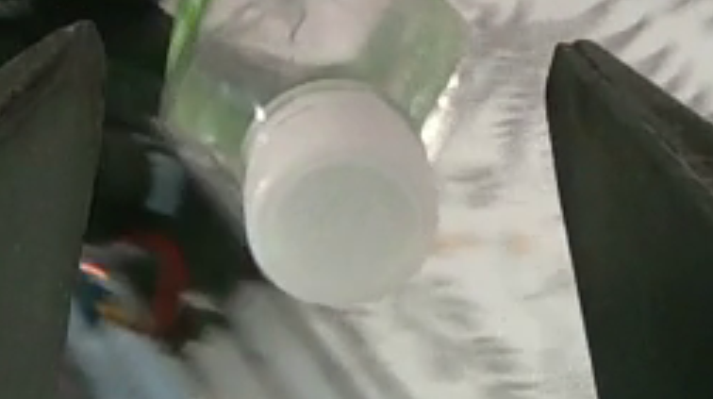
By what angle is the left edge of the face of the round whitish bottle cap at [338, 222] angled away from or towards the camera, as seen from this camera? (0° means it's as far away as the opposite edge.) 6° towards.
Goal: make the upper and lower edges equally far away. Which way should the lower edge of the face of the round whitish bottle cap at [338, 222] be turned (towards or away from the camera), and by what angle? Turn it 28° towards the camera.
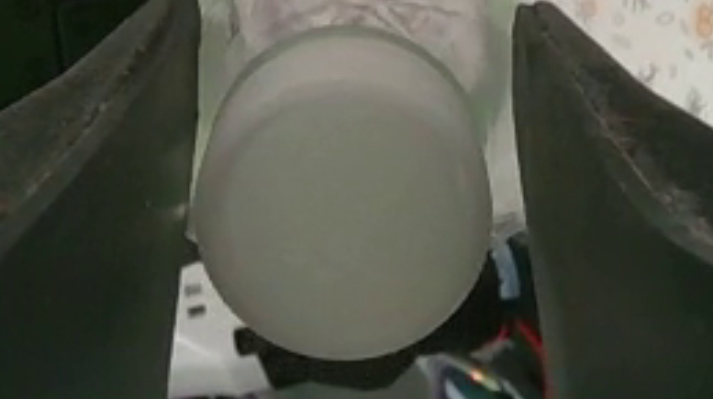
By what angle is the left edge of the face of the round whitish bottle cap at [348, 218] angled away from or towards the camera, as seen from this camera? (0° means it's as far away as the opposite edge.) 7° away.
